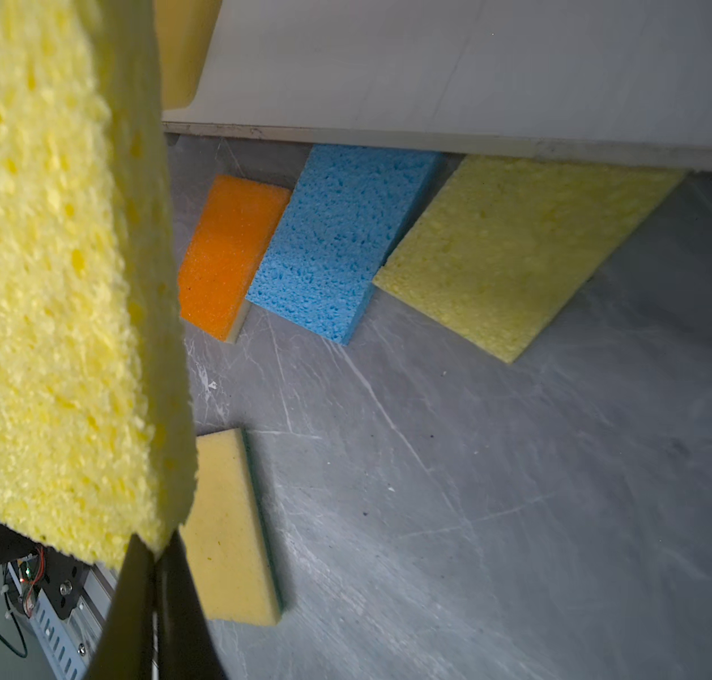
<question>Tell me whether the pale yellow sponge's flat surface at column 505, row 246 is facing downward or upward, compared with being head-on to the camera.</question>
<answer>Upward</answer>
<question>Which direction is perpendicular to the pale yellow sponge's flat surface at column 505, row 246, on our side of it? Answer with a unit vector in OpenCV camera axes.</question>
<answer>[-0.21, -0.13, -0.97]</answer>
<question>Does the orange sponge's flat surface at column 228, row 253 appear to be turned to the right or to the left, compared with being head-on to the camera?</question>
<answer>To the left</answer>
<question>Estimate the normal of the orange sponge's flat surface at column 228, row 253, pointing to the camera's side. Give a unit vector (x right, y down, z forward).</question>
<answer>[-0.22, -0.10, -0.97]</answer>
